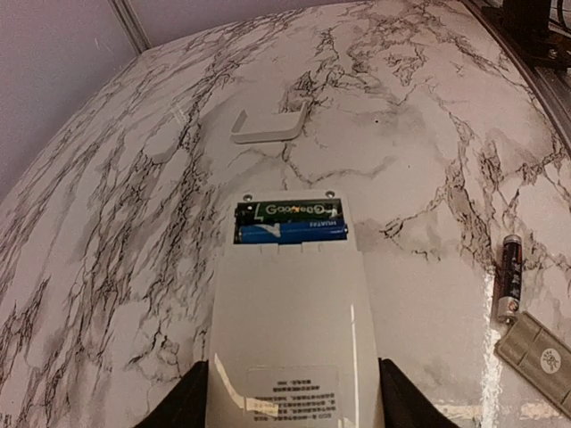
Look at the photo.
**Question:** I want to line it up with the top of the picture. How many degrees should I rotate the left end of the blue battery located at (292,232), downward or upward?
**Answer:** turn it upward by 3 degrees

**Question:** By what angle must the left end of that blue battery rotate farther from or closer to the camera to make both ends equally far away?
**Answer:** 0 degrees

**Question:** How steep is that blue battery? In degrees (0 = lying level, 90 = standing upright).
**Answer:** 12 degrees

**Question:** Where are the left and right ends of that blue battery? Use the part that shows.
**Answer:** (238,235) and (346,229)

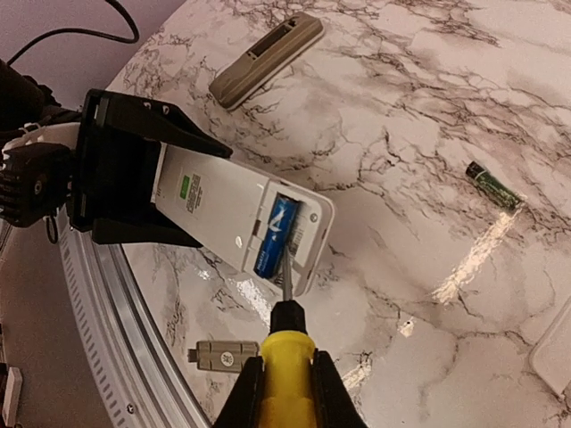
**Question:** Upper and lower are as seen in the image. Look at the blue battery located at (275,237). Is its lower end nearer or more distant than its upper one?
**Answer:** more distant

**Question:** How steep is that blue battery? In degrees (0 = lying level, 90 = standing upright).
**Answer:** 19 degrees

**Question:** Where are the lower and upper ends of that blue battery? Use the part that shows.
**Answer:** (263,278) and (288,197)

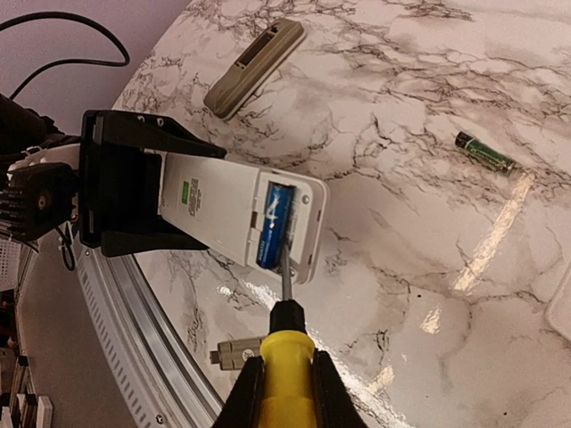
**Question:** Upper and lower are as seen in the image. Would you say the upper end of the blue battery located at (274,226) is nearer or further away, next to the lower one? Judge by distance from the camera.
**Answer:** nearer

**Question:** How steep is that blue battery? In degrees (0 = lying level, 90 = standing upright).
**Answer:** 17 degrees

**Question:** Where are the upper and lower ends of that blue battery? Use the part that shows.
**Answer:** (282,184) and (265,268)

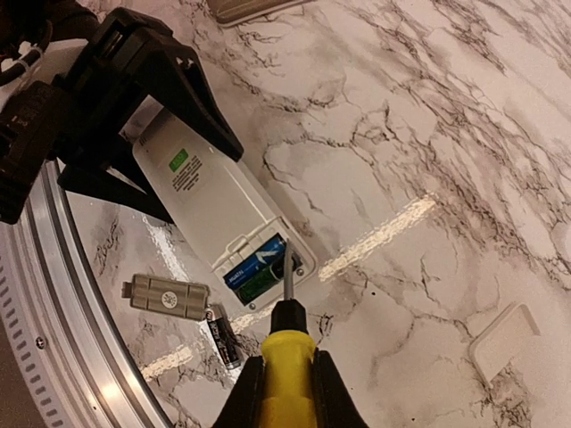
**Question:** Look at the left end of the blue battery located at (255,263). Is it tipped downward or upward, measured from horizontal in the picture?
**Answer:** downward

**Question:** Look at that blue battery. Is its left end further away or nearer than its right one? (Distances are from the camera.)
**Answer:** further away

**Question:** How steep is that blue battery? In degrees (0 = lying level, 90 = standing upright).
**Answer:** 18 degrees

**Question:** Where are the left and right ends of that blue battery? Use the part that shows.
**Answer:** (226,284) and (284,241)

